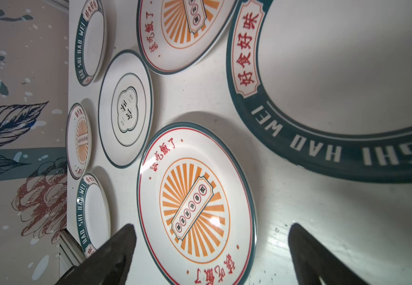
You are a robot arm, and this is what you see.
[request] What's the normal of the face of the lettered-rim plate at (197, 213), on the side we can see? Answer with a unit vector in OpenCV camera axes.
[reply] (-0.60, -0.03, -0.80)
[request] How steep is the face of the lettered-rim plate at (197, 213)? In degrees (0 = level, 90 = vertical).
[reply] 2 degrees.
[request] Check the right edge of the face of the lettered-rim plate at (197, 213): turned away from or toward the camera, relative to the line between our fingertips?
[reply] Toward.
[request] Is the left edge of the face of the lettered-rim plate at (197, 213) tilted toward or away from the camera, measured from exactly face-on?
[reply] Away.
